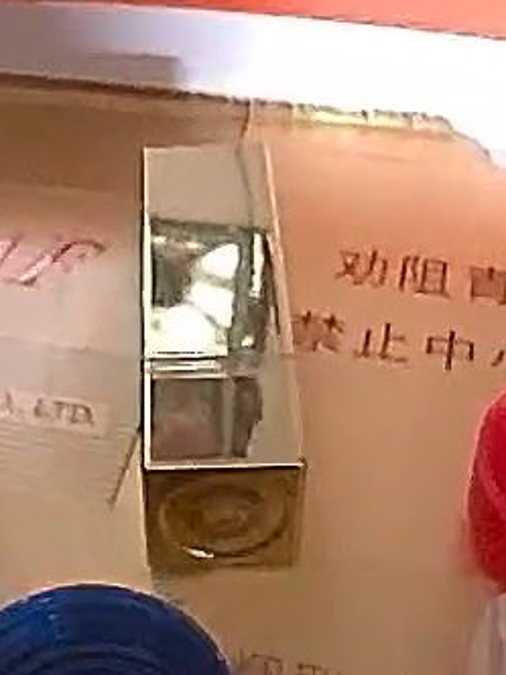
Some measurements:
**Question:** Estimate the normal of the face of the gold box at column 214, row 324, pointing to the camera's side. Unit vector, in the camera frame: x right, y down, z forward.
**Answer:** x=-0.03, y=-0.72, z=-0.70

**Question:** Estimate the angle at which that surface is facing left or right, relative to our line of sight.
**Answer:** Left by 4 degrees.

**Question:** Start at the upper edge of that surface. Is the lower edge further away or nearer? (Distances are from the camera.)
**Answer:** Nearer.

